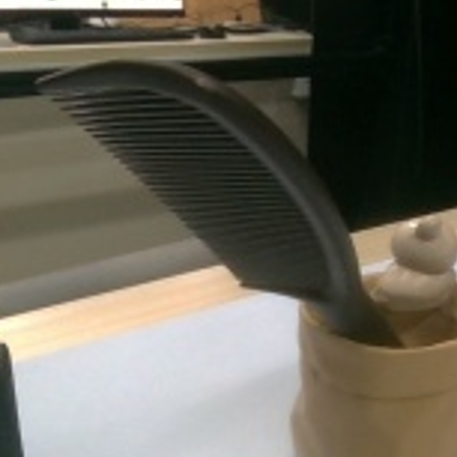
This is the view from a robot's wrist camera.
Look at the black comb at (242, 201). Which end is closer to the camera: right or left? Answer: Left
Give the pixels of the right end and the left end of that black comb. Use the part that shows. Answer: (394, 349) and (74, 39)
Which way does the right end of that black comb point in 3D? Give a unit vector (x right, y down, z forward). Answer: x=0.59, y=0.52, z=0.62
